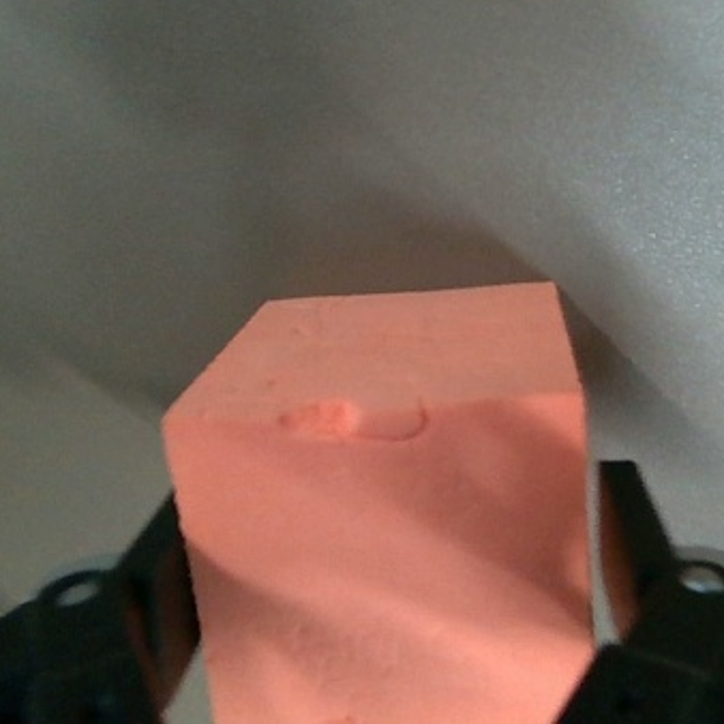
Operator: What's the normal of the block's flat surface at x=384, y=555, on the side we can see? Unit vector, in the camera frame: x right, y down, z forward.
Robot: x=-0.15, y=0.36, z=-0.92
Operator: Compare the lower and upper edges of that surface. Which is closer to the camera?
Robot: The upper edge.
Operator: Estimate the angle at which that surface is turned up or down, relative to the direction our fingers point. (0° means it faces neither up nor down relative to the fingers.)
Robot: 4 deg down.
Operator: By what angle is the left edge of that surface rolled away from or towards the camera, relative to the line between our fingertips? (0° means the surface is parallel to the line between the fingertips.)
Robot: 2 deg away from the camera.
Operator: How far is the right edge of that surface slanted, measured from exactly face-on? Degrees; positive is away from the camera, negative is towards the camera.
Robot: -8
